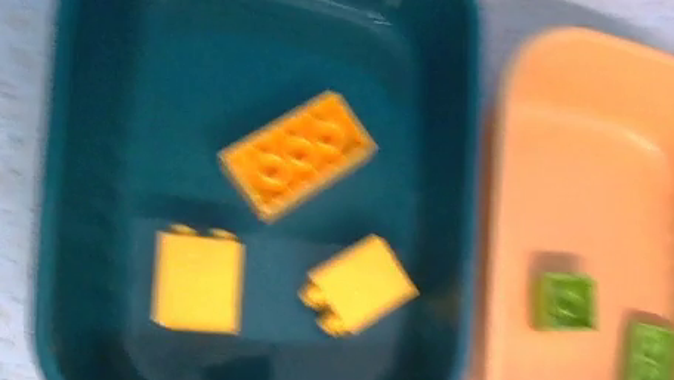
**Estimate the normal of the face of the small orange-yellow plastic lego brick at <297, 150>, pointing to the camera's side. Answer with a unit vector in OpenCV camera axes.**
x=0.20, y=-0.20, z=-0.96

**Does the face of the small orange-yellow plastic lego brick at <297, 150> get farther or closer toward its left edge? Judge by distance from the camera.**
Closer

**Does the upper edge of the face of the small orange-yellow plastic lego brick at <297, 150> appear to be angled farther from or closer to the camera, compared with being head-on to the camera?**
Farther from the camera

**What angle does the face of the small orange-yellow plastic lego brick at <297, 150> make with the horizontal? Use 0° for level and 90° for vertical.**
6°

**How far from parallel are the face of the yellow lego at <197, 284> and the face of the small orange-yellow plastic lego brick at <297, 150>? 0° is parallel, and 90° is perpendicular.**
5°

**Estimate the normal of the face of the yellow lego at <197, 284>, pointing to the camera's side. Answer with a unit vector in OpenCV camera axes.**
x=0.15, y=-0.28, z=-0.95

